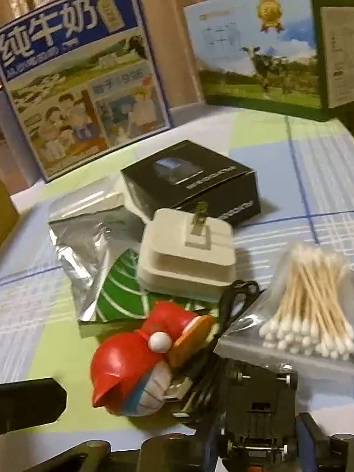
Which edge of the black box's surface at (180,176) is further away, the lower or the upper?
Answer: the upper edge
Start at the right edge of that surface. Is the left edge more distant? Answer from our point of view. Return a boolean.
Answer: true
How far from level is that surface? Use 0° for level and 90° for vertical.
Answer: 1 degree
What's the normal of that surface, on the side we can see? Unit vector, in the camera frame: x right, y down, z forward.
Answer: [-0.31, -0.78, -0.55]
